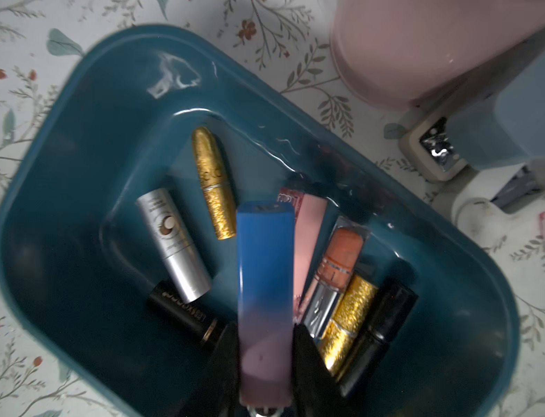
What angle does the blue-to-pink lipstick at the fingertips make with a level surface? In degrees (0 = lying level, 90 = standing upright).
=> 1°.
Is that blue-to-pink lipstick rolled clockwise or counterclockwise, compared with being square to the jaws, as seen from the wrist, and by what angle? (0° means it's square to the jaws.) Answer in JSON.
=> {"direction": "counterclockwise", "degrees": 1}
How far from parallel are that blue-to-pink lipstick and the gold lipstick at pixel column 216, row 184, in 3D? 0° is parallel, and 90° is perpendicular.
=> 15°.
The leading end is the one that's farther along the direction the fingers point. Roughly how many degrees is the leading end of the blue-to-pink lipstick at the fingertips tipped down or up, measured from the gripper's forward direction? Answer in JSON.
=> {"direction": "up", "degrees": 68}
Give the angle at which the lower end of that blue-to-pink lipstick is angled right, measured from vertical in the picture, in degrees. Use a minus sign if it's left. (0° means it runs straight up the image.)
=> 0
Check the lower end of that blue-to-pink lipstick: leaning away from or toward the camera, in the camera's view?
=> Away.
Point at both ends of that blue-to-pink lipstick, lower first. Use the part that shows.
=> column 267, row 409 and column 266, row 202
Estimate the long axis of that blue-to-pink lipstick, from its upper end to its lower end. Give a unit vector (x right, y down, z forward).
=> [0.00, 1.00, 0.09]
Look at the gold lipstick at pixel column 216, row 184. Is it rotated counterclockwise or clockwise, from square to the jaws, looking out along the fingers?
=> Counterclockwise.
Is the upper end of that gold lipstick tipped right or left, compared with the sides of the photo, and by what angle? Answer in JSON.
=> {"direction": "left", "degrees": 15}
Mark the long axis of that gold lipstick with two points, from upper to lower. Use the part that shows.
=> column 200, row 127 and column 231, row 238
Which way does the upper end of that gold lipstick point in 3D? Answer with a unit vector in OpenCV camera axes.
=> [-0.27, -0.96, -0.08]
